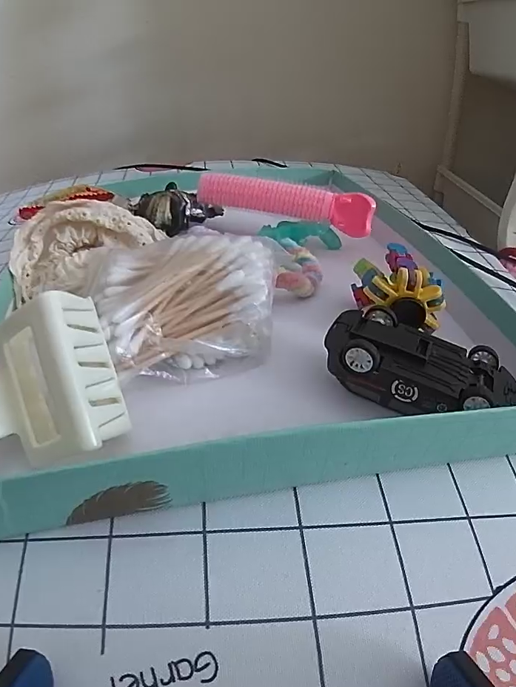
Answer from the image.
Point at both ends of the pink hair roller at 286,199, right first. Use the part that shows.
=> 373,220 and 198,185
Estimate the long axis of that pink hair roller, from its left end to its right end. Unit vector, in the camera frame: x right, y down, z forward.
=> x=0.95, y=0.26, z=-0.20
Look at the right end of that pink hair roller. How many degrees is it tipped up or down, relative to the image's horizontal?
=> 11° down
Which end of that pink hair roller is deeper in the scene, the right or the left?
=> Left
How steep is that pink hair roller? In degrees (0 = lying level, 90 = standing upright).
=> 4°
